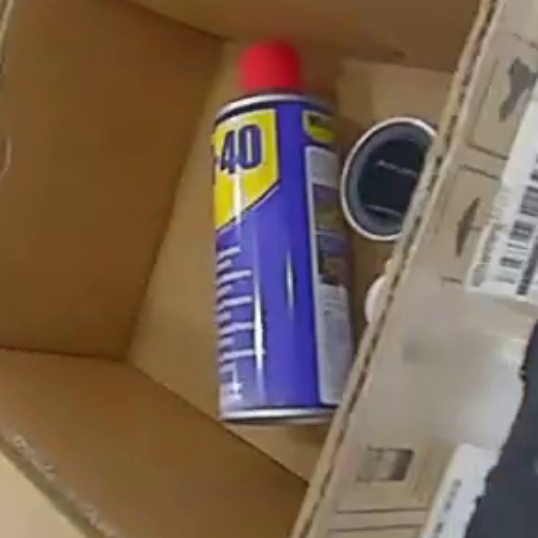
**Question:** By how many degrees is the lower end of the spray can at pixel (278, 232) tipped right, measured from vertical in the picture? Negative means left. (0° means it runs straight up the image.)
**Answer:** 6

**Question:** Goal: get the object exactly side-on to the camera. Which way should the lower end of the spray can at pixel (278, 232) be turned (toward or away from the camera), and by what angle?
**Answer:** Turn it 15° away from the camera.

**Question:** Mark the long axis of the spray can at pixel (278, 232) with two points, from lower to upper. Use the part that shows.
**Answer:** (297, 420) and (257, 42)

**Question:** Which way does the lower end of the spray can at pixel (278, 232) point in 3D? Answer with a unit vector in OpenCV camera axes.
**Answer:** (0.10, 0.97, -0.21)

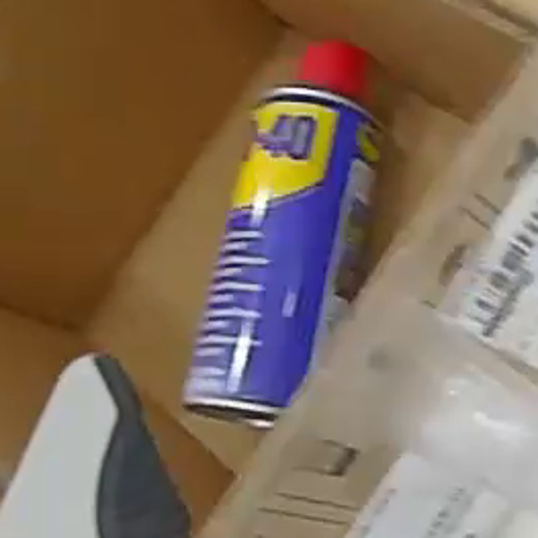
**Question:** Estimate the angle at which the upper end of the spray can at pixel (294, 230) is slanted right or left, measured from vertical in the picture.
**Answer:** 15° right.

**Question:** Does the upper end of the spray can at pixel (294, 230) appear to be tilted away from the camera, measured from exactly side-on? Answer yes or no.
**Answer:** Yes.

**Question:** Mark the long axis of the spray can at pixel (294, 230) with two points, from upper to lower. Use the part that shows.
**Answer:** (345, 42) and (245, 420)

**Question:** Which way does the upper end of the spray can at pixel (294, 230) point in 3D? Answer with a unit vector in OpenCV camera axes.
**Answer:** (0.24, -0.94, 0.24)

